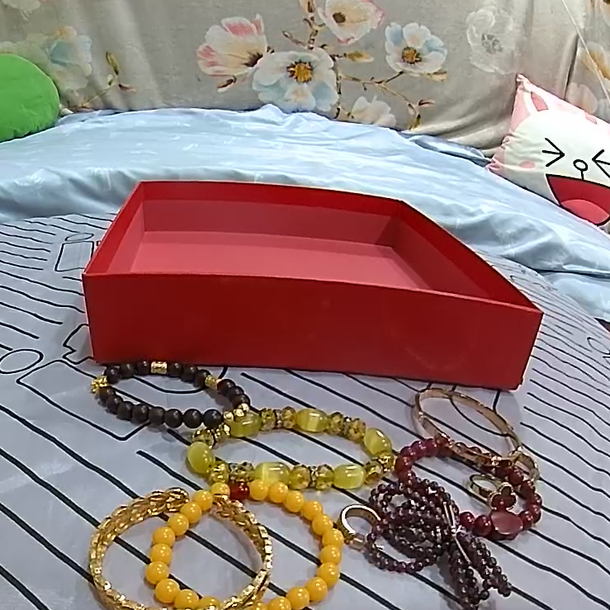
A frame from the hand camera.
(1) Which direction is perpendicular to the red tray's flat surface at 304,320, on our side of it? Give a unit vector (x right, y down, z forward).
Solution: x=0.16, y=0.44, z=-0.88
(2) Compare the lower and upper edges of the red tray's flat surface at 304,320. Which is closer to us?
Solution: Upper
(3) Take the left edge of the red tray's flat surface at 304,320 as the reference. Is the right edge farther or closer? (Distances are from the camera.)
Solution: Farther
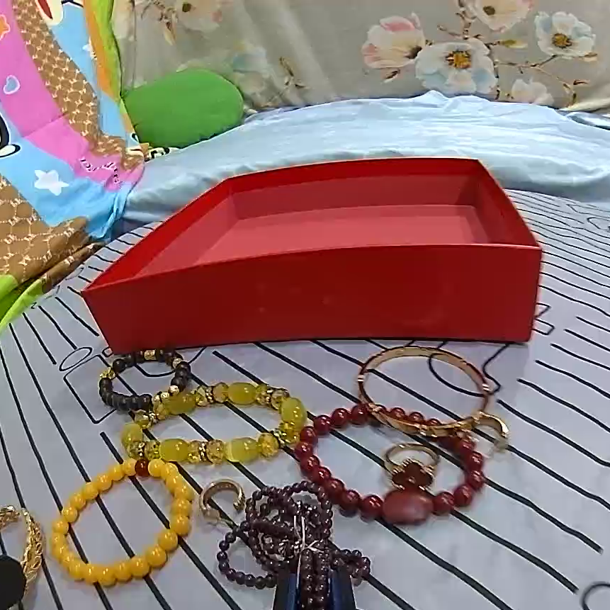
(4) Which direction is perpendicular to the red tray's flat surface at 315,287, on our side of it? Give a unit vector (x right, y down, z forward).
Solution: x=-0.20, y=0.53, z=-0.82
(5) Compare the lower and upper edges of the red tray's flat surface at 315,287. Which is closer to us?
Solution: Upper
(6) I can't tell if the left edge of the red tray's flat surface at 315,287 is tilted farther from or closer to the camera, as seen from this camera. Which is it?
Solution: Farther
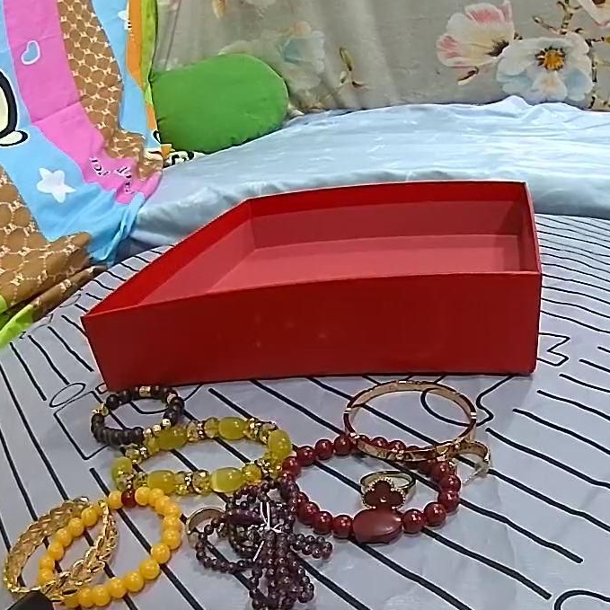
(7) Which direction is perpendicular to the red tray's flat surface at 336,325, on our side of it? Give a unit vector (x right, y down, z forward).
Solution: x=-0.28, y=0.44, z=-0.85
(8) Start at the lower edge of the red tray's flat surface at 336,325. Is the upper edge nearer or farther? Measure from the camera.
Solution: Nearer
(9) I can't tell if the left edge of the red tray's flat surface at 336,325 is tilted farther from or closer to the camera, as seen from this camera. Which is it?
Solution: Farther
